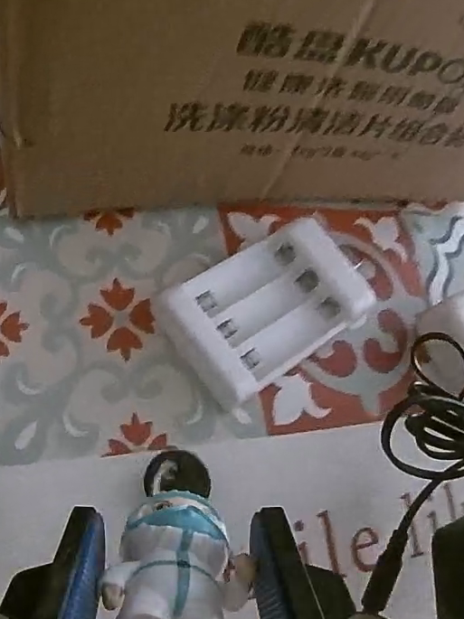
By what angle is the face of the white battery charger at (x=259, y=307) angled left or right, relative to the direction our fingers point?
10 degrees right

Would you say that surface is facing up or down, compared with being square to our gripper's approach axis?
up

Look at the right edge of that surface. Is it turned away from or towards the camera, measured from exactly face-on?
away

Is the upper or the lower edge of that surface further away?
upper

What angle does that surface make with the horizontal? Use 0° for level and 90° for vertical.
3 degrees

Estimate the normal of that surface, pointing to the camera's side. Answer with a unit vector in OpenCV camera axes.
x=0.26, y=-0.40, z=-0.88

